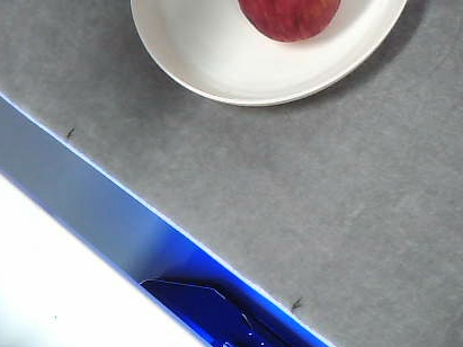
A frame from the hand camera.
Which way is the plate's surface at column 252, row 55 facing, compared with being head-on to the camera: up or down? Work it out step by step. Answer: Normal (right, down, forward): [-0.25, -0.35, -0.90]
Result: up
